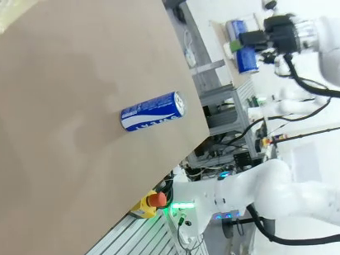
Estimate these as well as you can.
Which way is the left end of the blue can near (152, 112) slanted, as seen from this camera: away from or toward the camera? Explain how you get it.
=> Ends: left (121, 123); right (184, 101)
Axis, right to left (right, down, forward): (-0.86, 0.27, 0.43)
Result: away
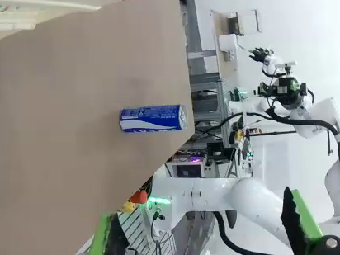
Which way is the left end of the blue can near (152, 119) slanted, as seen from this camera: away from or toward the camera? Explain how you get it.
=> Ends: left (120, 122); right (185, 115)
Axis, right to left (right, down, forward): (-0.93, 0.09, 0.35)
Result: away
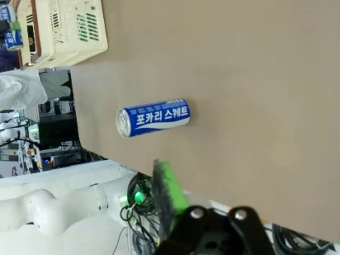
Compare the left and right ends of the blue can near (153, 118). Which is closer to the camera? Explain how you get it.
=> Ends: right (190, 111); left (116, 124)
Axis, left to right (right, down, forward): (0.86, -0.16, 0.48)
Result: left
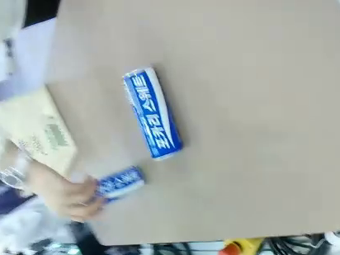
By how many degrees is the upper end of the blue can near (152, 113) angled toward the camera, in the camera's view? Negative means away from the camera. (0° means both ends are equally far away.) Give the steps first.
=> Ends: upper (136, 70); lower (167, 157)
Axis, lower to upper (right, down, forward): (-0.33, -0.94, -0.12)
Result: 3
